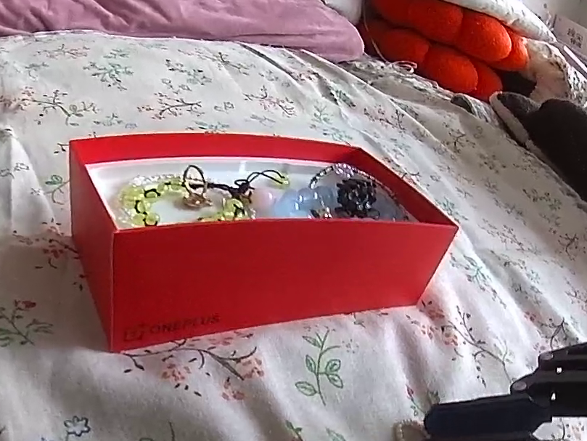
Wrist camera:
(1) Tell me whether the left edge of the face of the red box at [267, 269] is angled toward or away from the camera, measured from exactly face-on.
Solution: toward the camera
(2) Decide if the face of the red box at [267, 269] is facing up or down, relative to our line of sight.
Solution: down
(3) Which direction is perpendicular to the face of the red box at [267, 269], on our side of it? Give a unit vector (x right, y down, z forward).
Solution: x=0.50, y=0.51, z=-0.70
